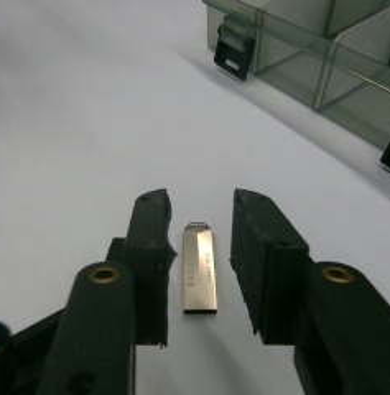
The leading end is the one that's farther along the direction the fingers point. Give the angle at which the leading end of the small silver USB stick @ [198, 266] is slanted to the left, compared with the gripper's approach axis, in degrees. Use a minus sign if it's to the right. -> 2
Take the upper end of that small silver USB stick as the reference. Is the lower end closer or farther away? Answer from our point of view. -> closer
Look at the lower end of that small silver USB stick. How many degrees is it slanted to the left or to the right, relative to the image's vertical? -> 4 degrees right
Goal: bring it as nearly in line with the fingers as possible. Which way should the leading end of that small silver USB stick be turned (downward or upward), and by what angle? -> turn it 36 degrees down
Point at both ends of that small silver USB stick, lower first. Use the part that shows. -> [201, 313] and [194, 222]
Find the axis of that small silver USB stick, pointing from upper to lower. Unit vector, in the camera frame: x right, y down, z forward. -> x=0.07, y=0.81, z=-0.59
